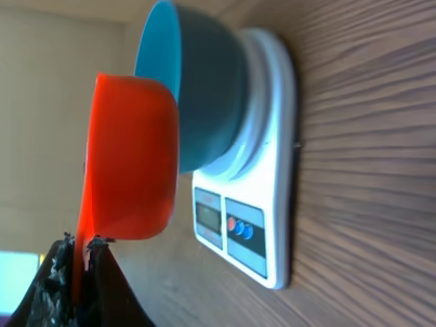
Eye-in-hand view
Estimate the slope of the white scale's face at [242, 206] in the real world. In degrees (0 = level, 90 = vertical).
5 deg
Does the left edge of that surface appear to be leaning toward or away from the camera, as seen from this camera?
Away
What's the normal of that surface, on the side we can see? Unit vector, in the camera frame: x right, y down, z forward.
(-0.89, 0.02, -0.45)
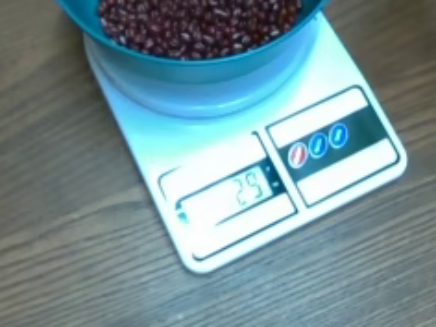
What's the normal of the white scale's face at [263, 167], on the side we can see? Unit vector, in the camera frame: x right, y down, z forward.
(0.05, -0.21, -0.98)
